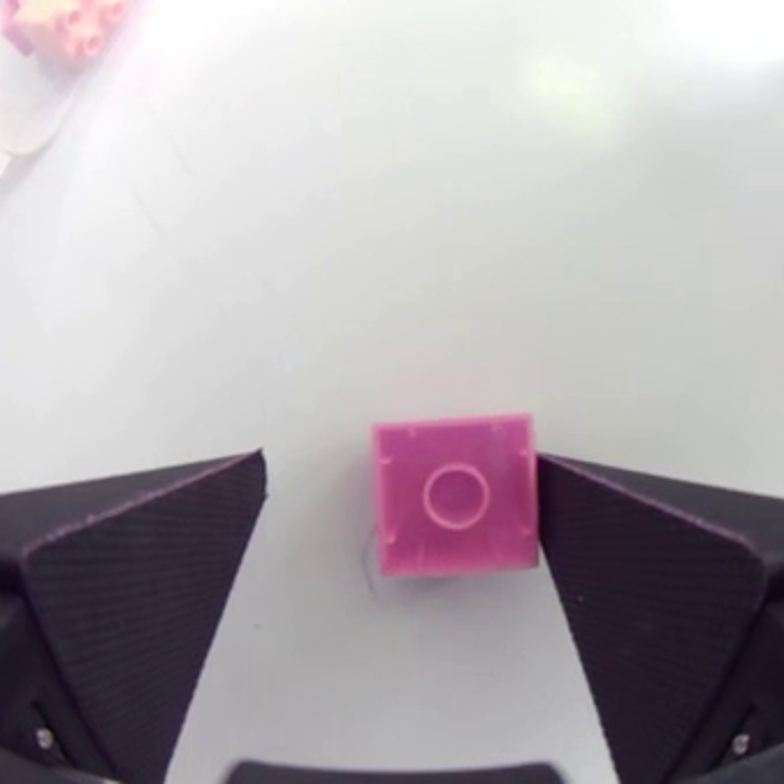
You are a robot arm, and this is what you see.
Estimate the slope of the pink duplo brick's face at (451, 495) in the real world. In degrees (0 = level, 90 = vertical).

5 deg

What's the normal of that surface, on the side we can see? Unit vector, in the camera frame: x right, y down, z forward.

x=-0.04, y=0.02, z=-1.00

